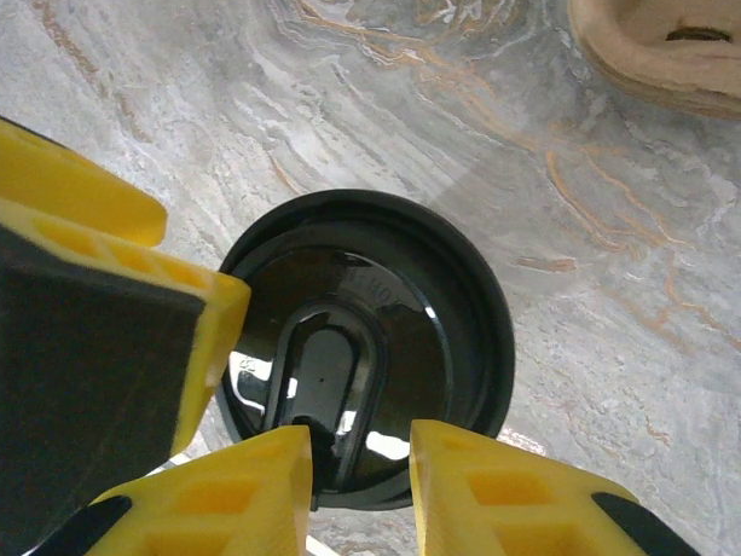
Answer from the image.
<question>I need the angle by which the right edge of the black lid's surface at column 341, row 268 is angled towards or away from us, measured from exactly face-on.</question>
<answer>towards us by 20 degrees</answer>
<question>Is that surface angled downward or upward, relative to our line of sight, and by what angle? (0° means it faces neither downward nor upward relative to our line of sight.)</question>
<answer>0 degrees</answer>
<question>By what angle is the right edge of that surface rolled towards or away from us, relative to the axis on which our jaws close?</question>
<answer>towards us by 18 degrees</answer>
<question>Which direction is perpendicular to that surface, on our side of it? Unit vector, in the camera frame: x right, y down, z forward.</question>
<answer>[-0.28, 0.01, -0.96]</answer>
